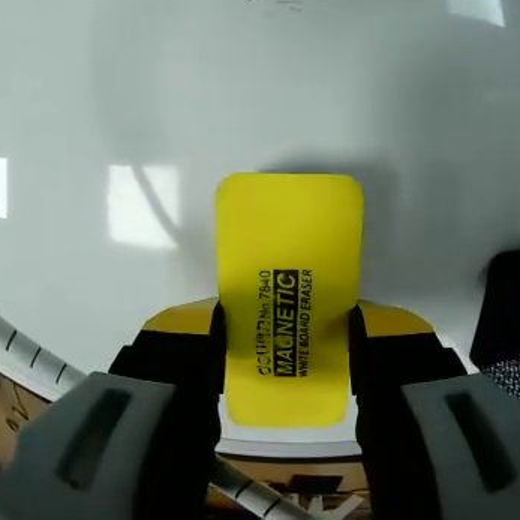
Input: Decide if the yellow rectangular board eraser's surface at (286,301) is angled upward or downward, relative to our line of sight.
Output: Downward
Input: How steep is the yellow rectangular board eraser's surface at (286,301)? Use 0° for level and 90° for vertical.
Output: 3 deg
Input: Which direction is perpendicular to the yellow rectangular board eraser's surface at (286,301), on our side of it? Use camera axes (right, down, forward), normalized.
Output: (-0.09, 0.24, -0.97)
